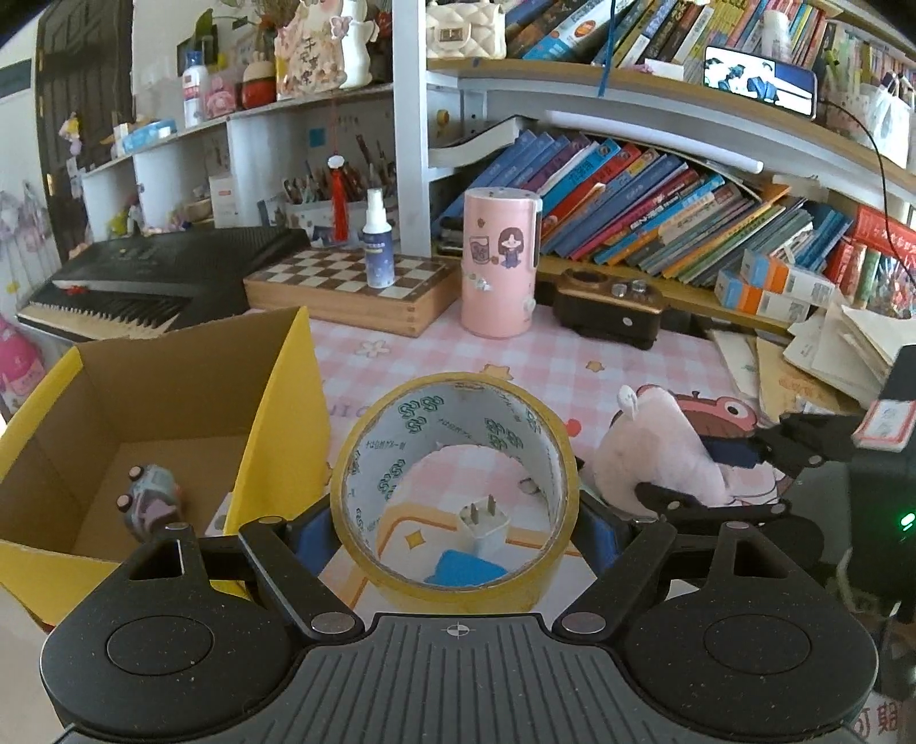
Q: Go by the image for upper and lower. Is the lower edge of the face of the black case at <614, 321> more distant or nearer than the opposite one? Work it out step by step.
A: Normal (right, down, forward): x=-0.36, y=0.45, z=-0.82
Result: More distant.
